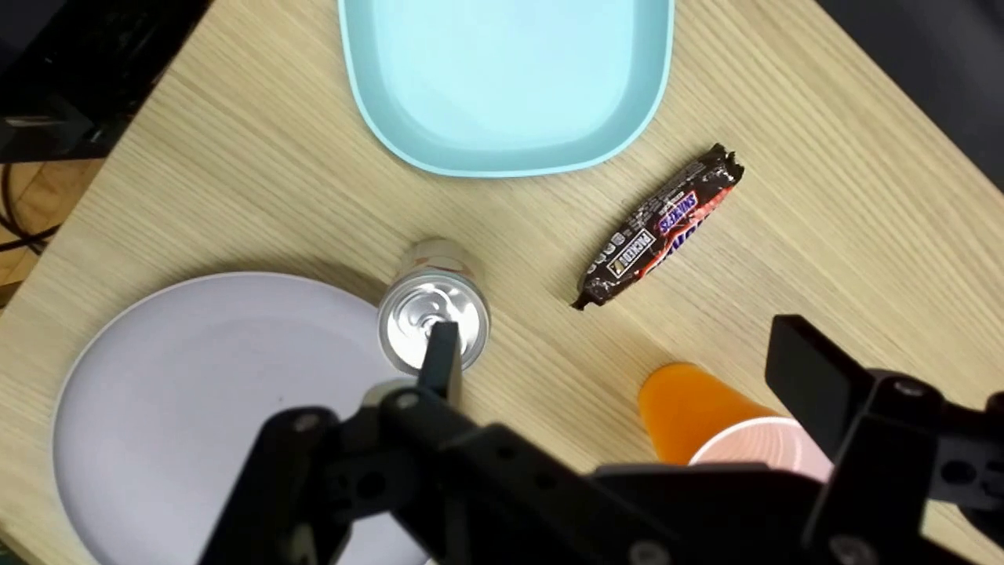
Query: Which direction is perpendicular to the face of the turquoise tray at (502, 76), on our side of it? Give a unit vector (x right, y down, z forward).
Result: [0.09, 0.22, -0.97]
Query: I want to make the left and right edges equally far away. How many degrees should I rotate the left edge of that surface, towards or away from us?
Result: Turn it away from us by 5°.
